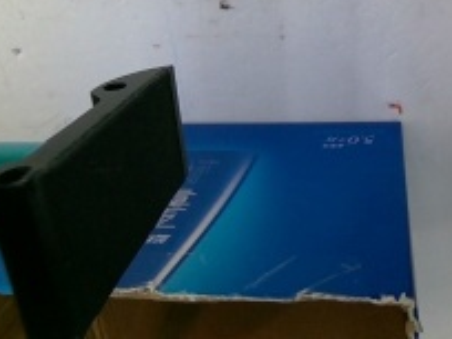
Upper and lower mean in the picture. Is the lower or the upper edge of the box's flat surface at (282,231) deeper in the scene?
Upper
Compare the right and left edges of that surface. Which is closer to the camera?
Right
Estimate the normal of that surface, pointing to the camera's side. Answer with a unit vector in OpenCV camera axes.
[-0.14, -0.86, -0.48]
